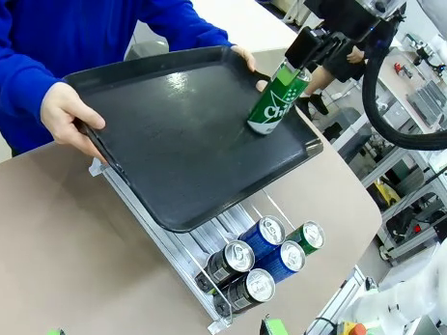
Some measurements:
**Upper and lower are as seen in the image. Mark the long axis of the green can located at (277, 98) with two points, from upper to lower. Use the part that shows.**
(299, 66) and (255, 131)

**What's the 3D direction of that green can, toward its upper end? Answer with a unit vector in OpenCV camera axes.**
x=0.35, y=-0.50, z=-0.79

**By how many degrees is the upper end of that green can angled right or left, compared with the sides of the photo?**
35° right

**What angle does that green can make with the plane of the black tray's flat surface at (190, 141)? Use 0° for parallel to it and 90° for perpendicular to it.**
82°

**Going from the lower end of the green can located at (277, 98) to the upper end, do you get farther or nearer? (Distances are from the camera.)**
nearer

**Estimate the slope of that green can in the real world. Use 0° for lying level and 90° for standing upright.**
81°

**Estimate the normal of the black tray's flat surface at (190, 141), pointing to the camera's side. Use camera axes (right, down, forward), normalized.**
x=0.45, y=-0.55, z=-0.71

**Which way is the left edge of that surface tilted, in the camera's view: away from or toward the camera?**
toward

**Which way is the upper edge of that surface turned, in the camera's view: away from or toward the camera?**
away

